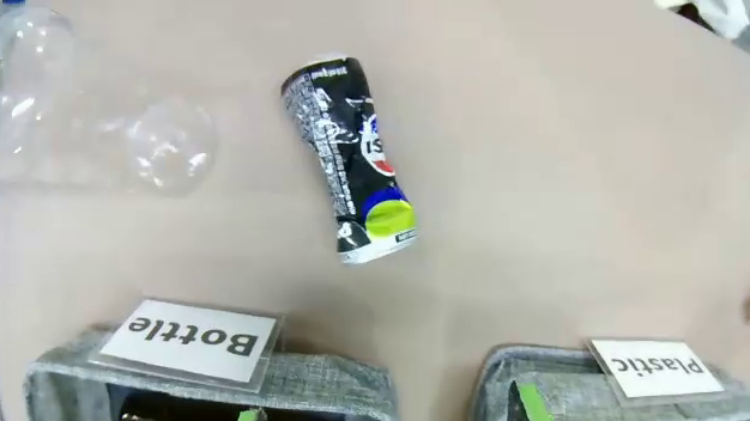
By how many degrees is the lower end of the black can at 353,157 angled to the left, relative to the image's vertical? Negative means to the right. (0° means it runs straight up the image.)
-19
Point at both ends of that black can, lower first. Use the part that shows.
386,254 and 319,59
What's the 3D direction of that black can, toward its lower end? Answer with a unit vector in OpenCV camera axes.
[0.31, 0.95, 0.00]
